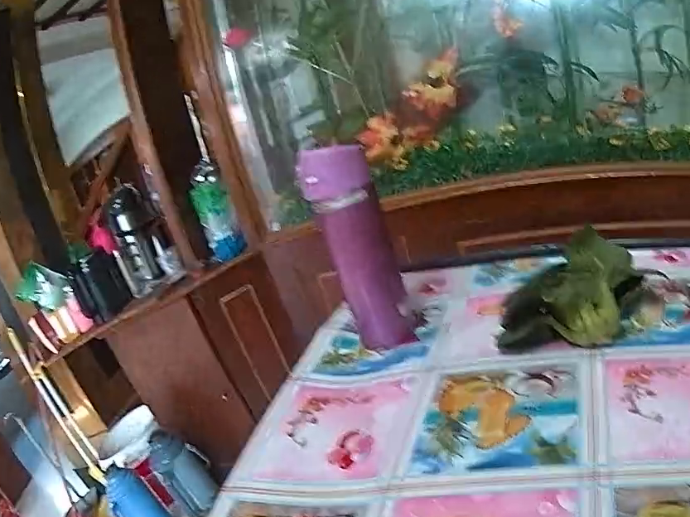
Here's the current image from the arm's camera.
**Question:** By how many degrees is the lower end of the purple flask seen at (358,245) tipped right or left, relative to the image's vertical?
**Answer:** 18 degrees right

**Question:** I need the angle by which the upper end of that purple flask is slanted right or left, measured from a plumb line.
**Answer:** 1 degree left

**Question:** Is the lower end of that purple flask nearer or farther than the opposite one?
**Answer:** farther

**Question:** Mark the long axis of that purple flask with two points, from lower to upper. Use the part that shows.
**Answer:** (393,349) and (327,141)

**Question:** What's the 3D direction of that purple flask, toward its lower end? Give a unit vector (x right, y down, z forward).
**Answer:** [0.33, 0.90, 0.26]

